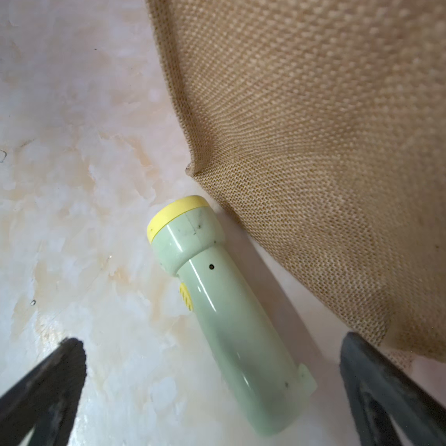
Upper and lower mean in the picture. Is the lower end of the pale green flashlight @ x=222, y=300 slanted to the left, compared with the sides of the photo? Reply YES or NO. NO
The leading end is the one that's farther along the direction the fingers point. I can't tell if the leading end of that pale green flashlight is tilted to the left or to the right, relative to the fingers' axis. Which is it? to the left
